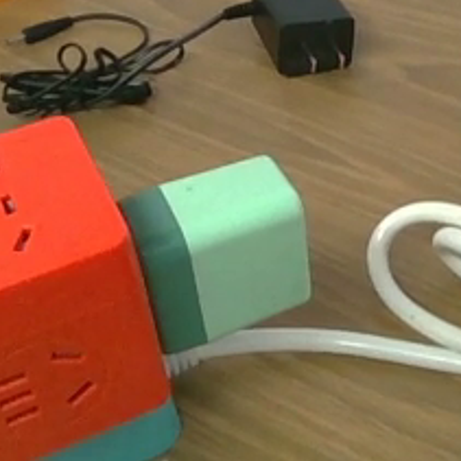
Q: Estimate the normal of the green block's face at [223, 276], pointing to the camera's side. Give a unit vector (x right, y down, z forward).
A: x=0.33, y=0.56, z=-0.76
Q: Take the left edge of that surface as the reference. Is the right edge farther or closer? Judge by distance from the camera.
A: farther
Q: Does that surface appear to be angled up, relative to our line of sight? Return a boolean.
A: false
